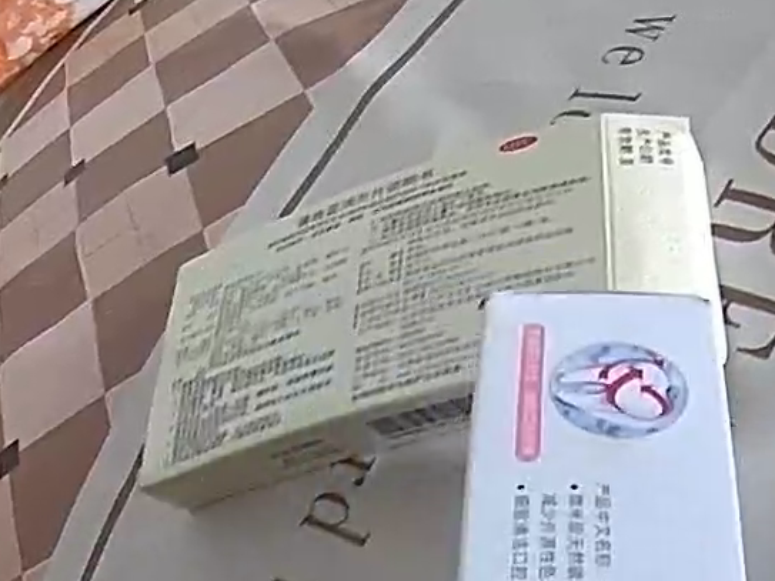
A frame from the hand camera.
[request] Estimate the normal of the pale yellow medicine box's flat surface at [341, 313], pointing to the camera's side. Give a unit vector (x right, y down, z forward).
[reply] [-0.50, -0.53, -0.69]
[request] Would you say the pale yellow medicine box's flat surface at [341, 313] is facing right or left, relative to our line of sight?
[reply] Left.
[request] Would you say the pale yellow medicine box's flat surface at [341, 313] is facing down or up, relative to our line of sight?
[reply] Up.
